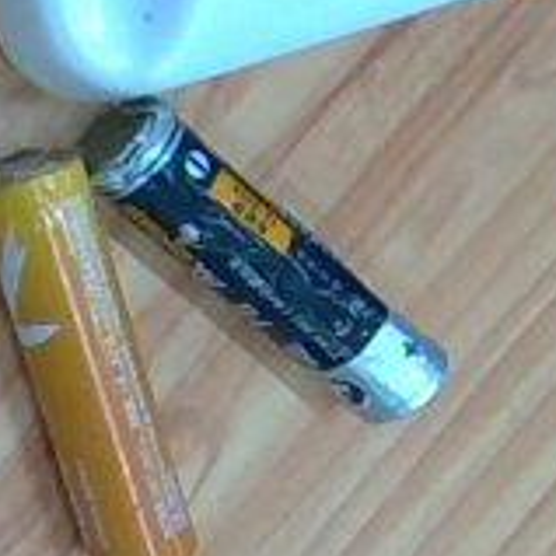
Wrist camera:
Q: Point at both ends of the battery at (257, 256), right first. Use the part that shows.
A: (424, 406) and (100, 116)
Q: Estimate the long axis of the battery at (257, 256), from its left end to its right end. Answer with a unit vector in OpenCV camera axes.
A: [0.61, 0.61, 0.51]
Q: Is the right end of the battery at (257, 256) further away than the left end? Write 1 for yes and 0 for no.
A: 1
